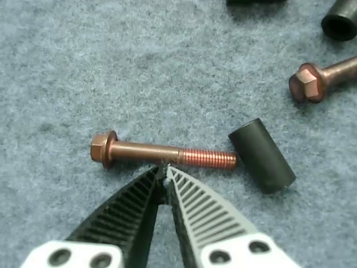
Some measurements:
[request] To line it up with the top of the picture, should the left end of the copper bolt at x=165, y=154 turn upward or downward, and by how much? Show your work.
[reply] Ends: left x=90, y=147; right x=237, y=162
Result: turn it downward by 6 degrees
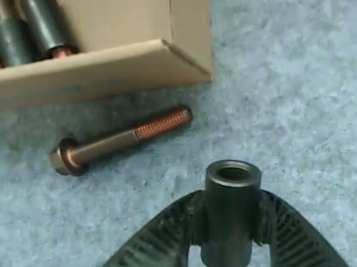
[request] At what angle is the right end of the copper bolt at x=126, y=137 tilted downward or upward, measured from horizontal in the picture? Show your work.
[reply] Ends: right x=191, y=112; left x=52, y=165
Result: upward by 21 degrees
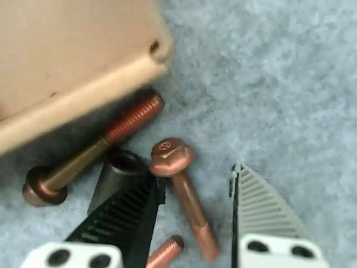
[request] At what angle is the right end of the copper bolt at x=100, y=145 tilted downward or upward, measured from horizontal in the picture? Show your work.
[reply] Ends: right x=161, y=97; left x=28, y=202
Result: upward by 38 degrees
